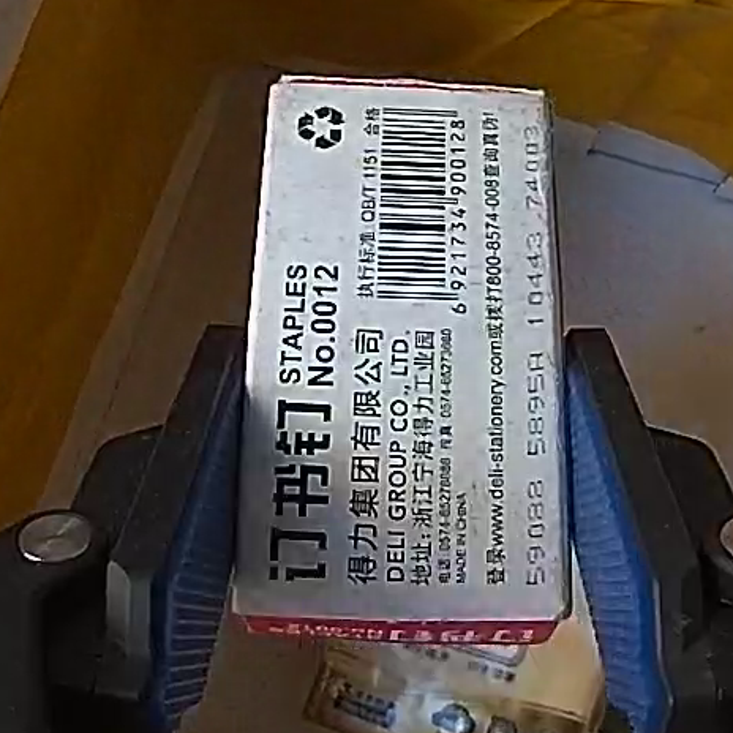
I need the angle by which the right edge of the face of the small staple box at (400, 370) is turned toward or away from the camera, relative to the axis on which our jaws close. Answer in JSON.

{"direction": "toward", "degrees": 1}

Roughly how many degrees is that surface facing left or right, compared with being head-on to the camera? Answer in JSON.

{"direction": "none", "degrees": 0}

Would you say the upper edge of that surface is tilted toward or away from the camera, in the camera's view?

away

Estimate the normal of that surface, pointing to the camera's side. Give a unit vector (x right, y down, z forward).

(-0.04, -0.24, -0.97)

